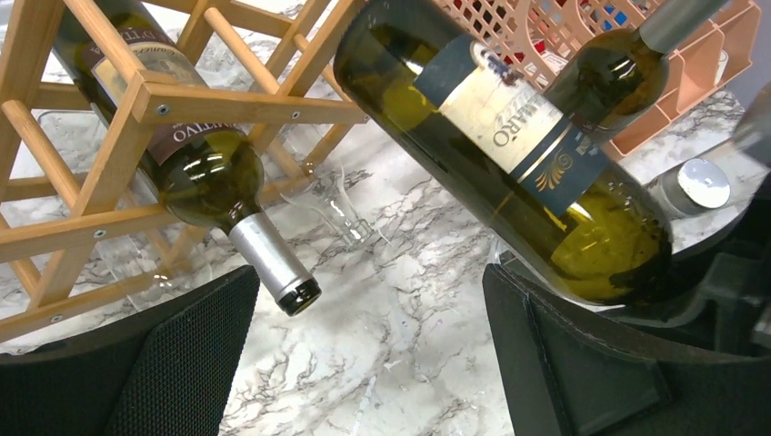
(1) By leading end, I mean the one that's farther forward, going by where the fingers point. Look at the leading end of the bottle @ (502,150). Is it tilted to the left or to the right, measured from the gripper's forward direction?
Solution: to the left
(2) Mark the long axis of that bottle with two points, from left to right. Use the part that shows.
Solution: (355,17) and (660,295)
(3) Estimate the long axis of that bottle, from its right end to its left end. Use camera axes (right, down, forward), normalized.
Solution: [-0.71, -0.69, 0.11]
